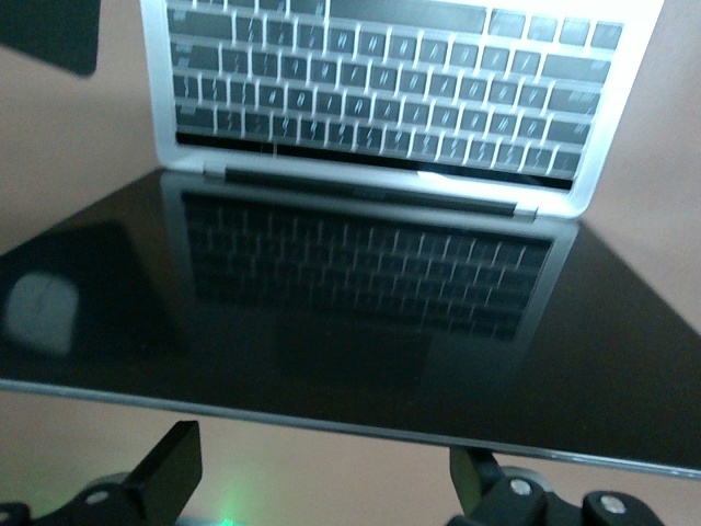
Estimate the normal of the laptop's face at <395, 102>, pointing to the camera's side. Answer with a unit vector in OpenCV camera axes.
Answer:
[-0.08, 0.42, -0.90]
